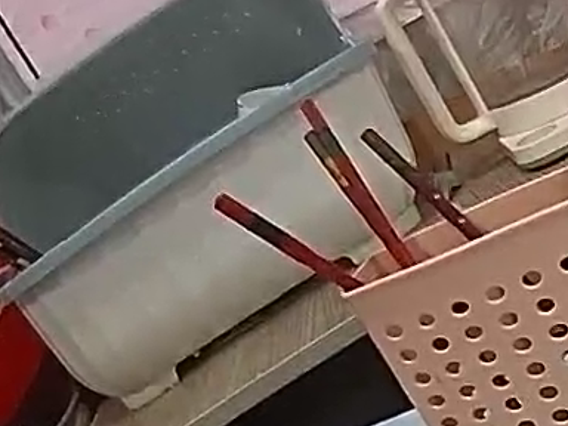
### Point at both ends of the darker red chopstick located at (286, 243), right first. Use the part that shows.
(358, 288) and (215, 198)

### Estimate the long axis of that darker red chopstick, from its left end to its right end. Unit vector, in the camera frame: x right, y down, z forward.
(0.83, 0.53, 0.14)

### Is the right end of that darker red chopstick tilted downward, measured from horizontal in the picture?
Yep.

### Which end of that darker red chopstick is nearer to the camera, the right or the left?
The left end.

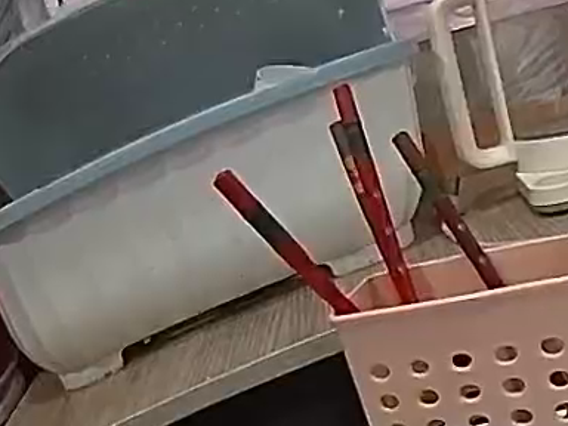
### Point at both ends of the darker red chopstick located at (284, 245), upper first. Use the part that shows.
(216, 174) and (354, 316)

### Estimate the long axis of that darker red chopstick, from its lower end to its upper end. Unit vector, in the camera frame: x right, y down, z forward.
(-0.69, -0.71, -0.16)

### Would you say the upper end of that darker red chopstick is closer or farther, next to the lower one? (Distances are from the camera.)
Closer.

